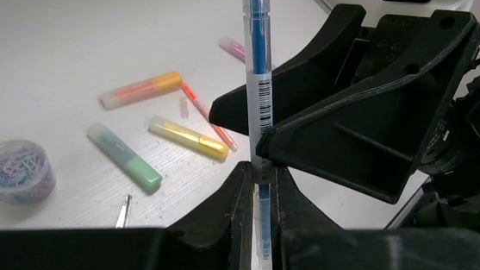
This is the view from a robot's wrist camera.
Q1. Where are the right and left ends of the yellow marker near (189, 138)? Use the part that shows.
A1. (227, 154) and (149, 122)

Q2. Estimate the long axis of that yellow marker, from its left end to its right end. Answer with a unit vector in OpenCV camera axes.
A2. [0.92, 0.39, -0.02]

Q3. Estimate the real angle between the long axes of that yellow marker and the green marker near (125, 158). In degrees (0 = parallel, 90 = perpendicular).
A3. 21°.

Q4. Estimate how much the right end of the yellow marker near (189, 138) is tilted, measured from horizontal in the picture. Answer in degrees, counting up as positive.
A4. -23

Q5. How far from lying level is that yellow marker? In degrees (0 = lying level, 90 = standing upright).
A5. 4°.

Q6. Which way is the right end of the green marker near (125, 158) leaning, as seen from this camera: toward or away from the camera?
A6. Toward.

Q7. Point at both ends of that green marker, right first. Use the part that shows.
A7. (157, 188) and (92, 125)

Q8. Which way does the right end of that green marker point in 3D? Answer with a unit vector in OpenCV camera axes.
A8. [0.73, 0.66, -0.16]

